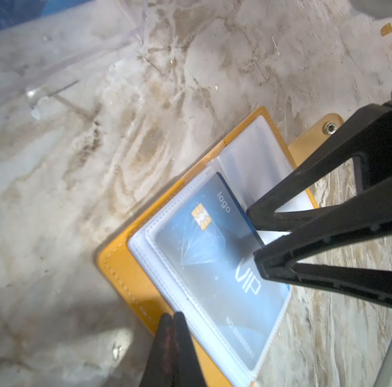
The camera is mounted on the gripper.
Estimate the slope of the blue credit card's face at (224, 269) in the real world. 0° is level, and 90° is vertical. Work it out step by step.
Normal (right, down, forward): (0.60, -0.22, -0.77)
Up: (0.61, -0.21, -0.76)
Result: 1 deg
